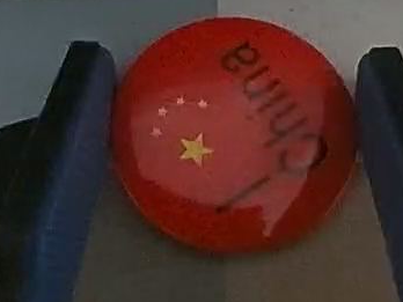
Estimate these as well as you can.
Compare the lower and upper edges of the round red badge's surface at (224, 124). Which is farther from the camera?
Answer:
the upper edge
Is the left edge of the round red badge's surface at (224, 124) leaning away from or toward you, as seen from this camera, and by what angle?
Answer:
3° away from me
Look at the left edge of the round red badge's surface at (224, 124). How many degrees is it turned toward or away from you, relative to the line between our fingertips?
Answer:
3° away from me
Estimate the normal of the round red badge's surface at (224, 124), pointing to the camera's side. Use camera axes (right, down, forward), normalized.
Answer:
[-0.08, -0.25, -0.97]
